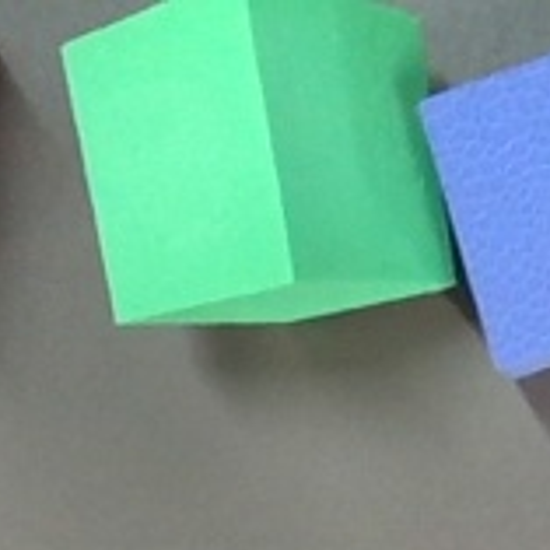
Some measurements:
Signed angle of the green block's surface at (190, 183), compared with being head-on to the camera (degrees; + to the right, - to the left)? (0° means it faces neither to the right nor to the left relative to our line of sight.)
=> -44
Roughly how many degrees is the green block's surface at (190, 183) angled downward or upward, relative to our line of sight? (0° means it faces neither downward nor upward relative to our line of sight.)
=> upward by 2°
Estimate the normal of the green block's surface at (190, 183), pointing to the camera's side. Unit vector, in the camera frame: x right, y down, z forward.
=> (-0.66, 0.01, -0.75)
